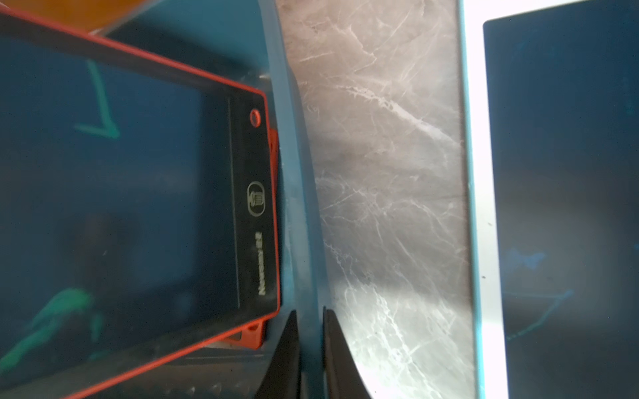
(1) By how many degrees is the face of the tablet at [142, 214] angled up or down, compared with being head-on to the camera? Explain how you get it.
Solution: Normal (right, down, forward): x=0.70, y=-0.09, z=-0.71
Result: 2 degrees up
